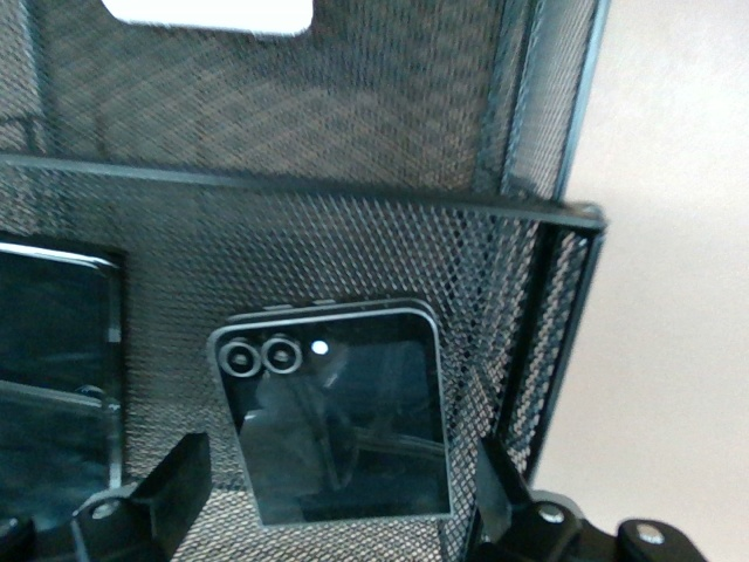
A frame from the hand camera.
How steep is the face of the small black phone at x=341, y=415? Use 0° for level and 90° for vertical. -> 6°
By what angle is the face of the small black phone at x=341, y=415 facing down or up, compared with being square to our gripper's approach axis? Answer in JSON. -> {"direction": "down", "degrees": 20}
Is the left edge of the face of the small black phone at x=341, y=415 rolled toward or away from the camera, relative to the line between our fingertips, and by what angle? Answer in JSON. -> {"direction": "toward", "degrees": 1}
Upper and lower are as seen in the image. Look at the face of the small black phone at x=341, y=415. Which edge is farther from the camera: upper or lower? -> lower
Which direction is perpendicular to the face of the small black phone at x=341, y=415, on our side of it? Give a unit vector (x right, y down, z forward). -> x=0.03, y=0.45, z=-0.89
